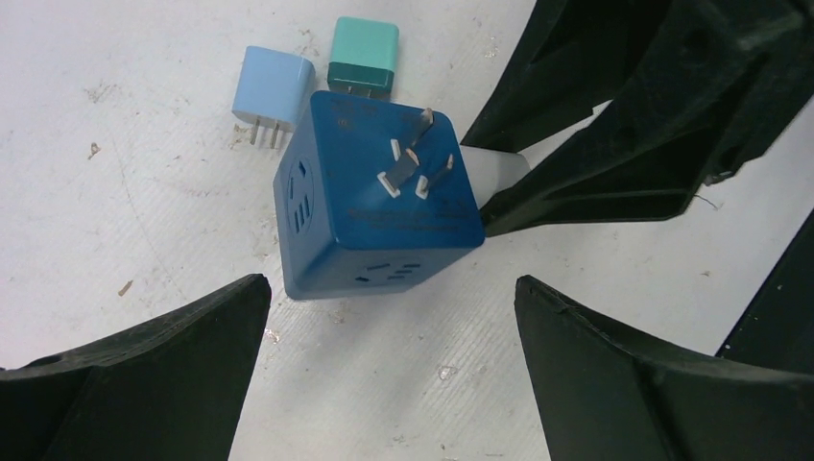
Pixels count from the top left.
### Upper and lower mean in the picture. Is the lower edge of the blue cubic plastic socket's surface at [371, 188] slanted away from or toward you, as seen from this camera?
toward

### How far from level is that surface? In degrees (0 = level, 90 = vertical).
33 degrees

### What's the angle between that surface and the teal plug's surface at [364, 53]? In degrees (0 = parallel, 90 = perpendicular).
31 degrees

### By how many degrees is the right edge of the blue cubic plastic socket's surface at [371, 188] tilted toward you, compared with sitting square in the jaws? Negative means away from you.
-28

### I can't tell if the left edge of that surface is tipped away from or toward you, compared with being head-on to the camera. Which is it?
toward

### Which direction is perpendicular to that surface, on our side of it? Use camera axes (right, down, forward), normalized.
x=0.46, y=-0.41, z=-0.79

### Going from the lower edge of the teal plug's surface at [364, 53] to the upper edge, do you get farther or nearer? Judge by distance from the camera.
farther

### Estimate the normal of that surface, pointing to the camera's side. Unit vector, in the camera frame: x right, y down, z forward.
x=0.07, y=-0.12, z=-0.99

